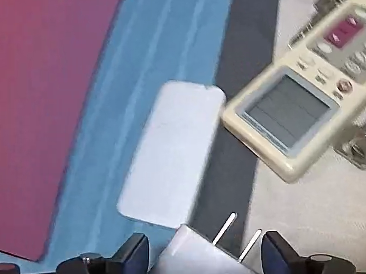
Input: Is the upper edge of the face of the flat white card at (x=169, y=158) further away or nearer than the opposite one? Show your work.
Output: Normal (right, down, forward): [-0.24, -0.47, -0.85]
Result: Further away.
